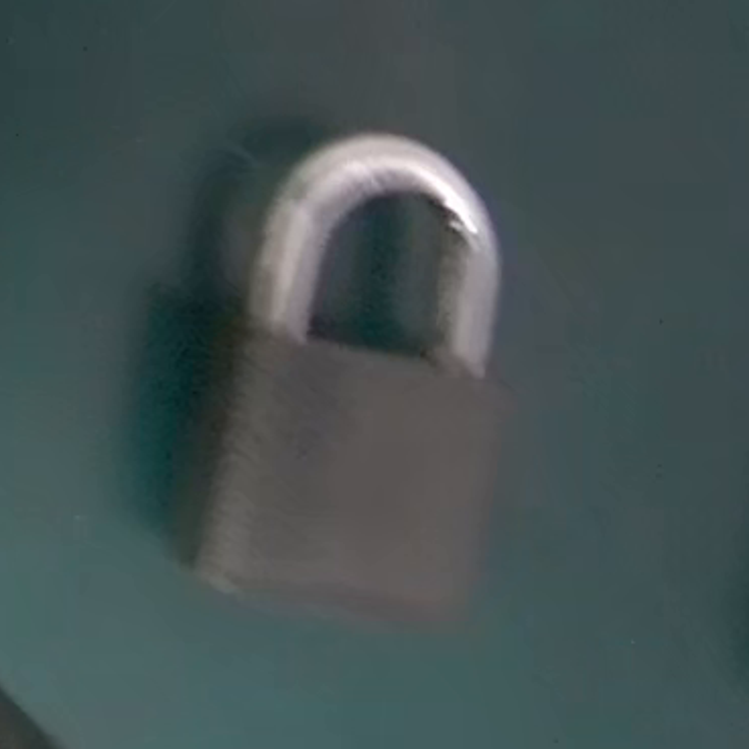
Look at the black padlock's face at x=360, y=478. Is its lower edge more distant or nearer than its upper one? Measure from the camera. more distant
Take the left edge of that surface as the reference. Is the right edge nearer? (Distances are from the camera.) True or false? false
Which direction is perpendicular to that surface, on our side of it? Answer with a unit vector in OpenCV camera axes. (0.58, 0.26, -0.77)
